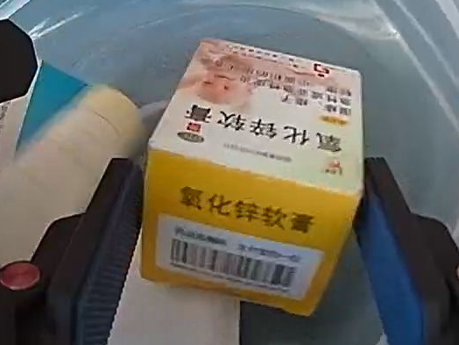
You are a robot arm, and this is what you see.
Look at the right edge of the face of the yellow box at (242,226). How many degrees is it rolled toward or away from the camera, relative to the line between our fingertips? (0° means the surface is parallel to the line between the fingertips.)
10° toward the camera
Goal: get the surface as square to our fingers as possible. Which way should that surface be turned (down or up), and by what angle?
Turn it 8° up
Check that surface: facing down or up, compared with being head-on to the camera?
Down
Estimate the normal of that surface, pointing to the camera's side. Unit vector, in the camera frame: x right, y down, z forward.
x=-0.19, y=0.59, z=-0.78
